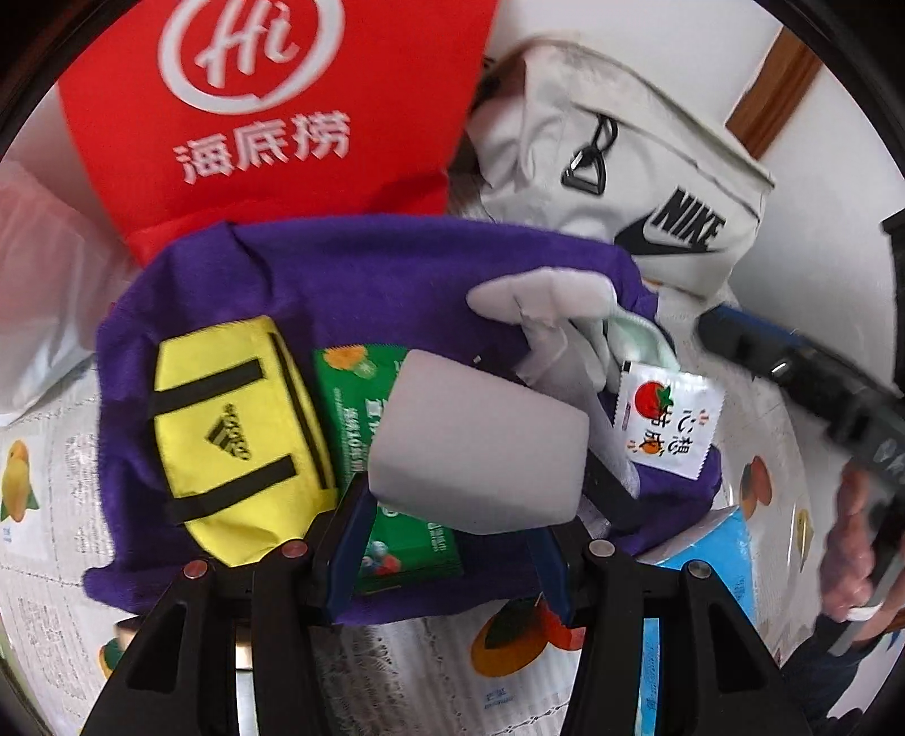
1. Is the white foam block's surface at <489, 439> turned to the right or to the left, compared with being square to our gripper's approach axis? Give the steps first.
Normal (right, down, forward): (0.24, -0.49, -0.84)
Fingers: (-0.03, -0.19, 0.98)
Result: Right
